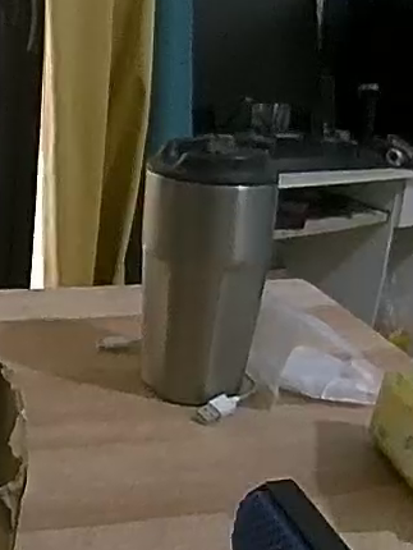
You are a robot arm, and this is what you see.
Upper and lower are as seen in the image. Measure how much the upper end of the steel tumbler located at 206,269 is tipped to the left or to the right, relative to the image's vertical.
to the right by 5°

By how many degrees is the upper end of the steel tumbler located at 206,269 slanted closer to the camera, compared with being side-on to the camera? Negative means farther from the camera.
20

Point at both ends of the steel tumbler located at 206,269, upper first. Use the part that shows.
214,132 and 191,406

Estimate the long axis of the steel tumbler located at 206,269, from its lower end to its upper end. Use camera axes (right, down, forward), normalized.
x=0.08, y=-0.94, z=-0.33

